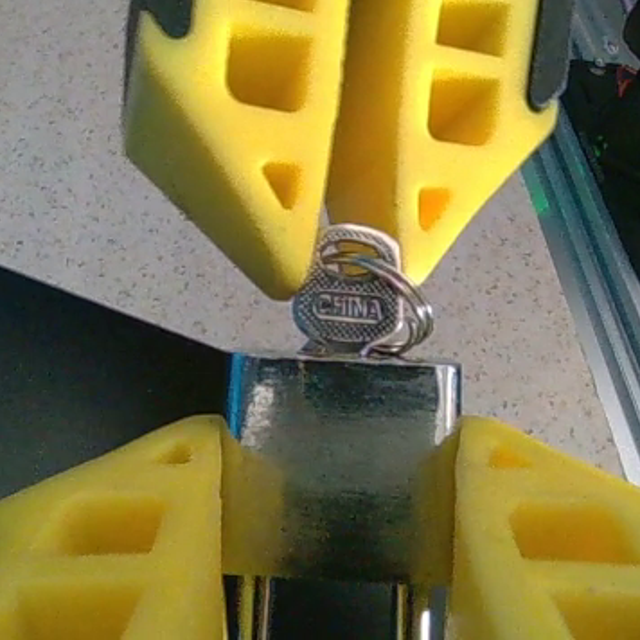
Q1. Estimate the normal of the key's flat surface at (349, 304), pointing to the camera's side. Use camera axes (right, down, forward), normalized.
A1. [-0.10, -0.16, -0.98]

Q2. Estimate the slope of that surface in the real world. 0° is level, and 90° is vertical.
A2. 26 deg

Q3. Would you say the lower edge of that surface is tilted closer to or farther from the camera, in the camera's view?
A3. closer to the camera

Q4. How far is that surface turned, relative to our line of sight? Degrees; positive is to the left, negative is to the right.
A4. 4

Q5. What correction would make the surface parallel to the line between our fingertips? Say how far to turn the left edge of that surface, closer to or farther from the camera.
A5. turn it 4 deg closer to the camera

